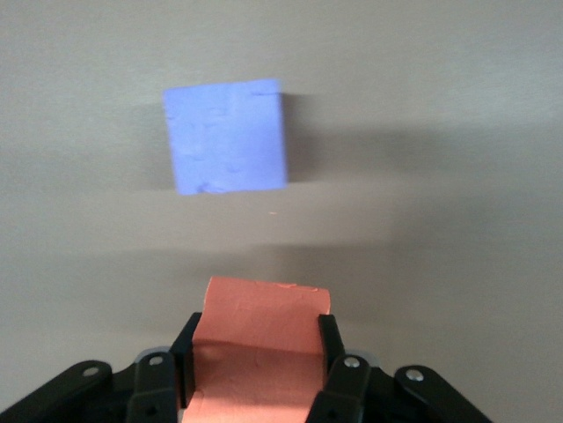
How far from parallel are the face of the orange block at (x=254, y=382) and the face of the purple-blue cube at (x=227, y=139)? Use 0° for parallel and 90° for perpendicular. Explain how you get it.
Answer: Normal (right, down, forward): x=-0.02, y=0.02, z=-1.00
Other normal: x=0.03, y=0.21, z=-0.98
Result: 12 degrees.
